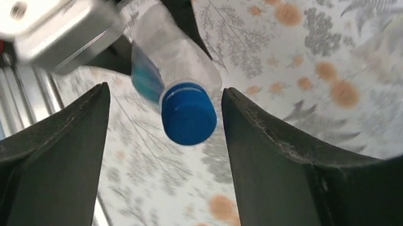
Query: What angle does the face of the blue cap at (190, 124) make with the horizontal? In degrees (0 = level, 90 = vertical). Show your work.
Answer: Normal (right, down, forward): x=0.15, y=0.46, z=-0.88
Up: x=0.04, y=-0.21, z=-0.98
Result: 40°
